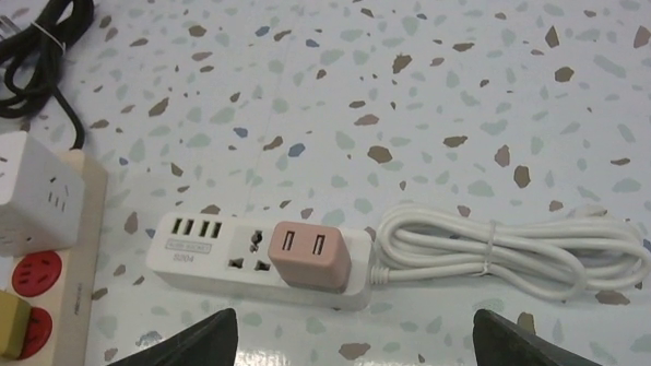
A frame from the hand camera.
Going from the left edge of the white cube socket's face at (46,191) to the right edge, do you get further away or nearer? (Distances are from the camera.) Further away.
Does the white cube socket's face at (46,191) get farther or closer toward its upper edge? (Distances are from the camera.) Farther.
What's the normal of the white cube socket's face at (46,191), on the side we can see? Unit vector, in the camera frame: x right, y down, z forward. x=0.98, y=-0.17, z=-0.09
